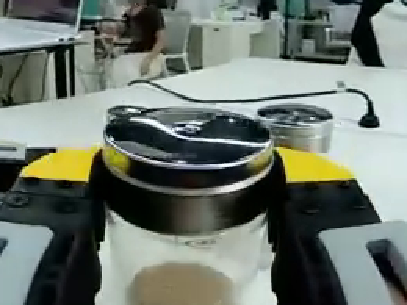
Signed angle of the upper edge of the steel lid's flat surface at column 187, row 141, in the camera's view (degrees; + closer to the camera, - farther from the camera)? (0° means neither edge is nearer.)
-58
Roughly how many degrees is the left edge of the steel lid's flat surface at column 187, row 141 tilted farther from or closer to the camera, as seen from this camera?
closer to the camera by 6 degrees
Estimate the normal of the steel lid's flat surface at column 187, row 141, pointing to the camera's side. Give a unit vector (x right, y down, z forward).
(0.07, -0.83, -0.55)
